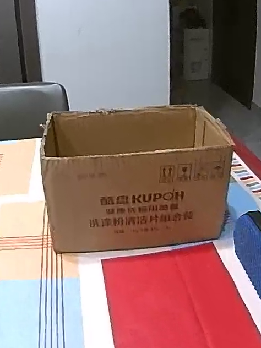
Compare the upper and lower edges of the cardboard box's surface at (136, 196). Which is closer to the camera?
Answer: The upper edge
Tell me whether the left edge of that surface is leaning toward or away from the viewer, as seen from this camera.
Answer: Toward the viewer
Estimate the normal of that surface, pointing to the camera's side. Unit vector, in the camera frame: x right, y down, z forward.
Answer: x=0.12, y=0.53, z=-0.84
